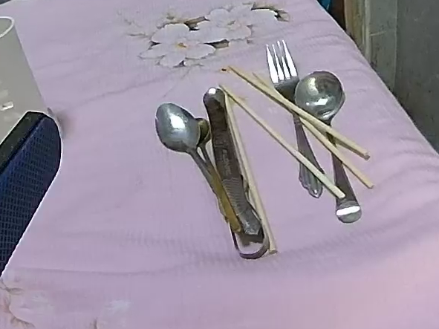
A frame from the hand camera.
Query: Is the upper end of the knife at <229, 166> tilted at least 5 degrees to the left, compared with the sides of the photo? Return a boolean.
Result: True
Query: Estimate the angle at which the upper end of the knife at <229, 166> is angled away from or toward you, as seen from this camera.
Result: Away by 46 degrees
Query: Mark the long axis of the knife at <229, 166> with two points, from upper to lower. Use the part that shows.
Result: <209, 89> and <251, 242>
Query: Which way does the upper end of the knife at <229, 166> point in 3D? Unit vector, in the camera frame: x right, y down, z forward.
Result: [-0.16, -0.69, 0.71]
